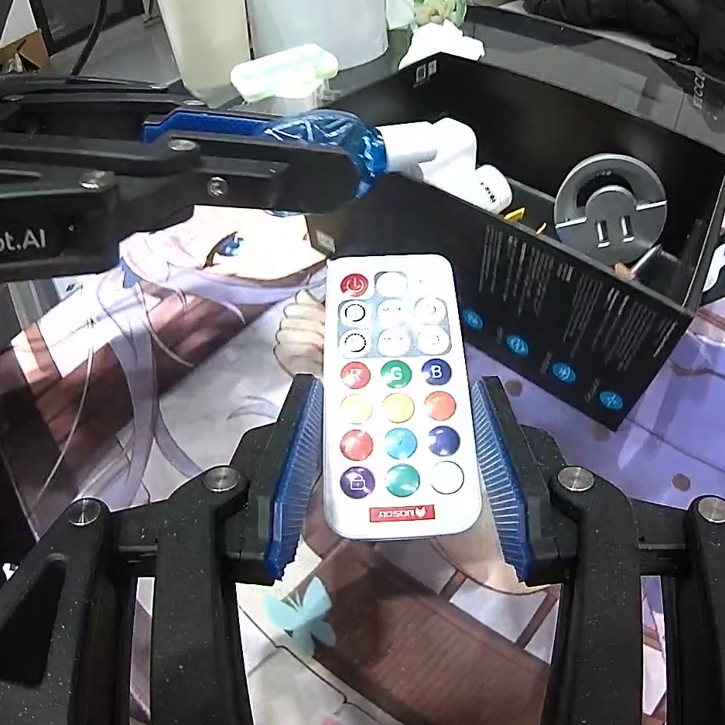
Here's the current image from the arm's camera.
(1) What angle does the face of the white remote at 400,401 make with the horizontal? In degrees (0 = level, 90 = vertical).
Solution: 10°
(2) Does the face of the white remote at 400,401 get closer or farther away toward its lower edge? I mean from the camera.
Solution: closer
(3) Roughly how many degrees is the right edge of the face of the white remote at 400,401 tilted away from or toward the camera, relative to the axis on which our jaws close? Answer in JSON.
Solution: {"direction": "toward", "degrees": 1}
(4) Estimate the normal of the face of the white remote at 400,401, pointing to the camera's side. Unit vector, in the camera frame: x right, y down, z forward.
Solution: (-0.08, -0.40, -0.91)
